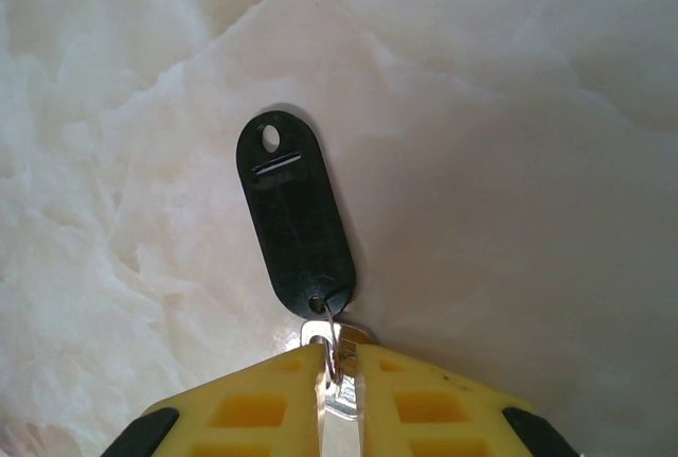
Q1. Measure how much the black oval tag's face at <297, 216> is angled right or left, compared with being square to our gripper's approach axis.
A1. 27 degrees left

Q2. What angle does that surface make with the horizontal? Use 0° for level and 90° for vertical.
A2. 2 degrees

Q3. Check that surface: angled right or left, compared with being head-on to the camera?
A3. left

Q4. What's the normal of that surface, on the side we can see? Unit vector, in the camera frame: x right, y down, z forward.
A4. x=-0.43, y=0.19, z=-0.88

